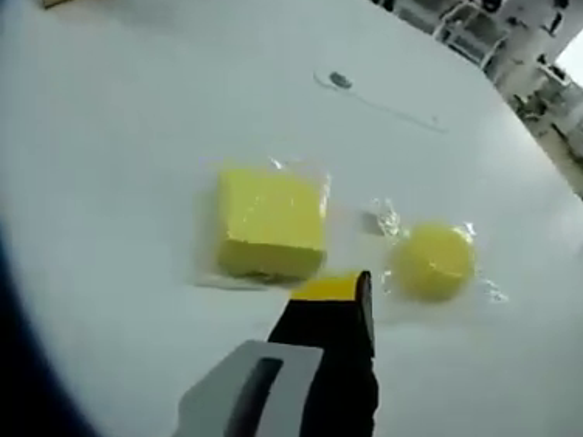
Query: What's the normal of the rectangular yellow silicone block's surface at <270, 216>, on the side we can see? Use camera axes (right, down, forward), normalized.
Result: (0.32, -0.57, -0.76)
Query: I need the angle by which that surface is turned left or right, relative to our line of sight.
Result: 20 deg right
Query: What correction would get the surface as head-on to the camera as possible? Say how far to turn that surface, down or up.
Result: turn it 36 deg down
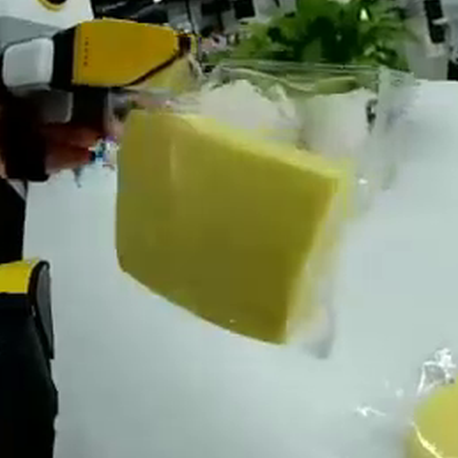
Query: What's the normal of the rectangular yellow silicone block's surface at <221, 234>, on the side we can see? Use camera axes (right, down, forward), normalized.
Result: (-0.51, 0.22, -0.83)
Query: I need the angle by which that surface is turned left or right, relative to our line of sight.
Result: 33 deg left
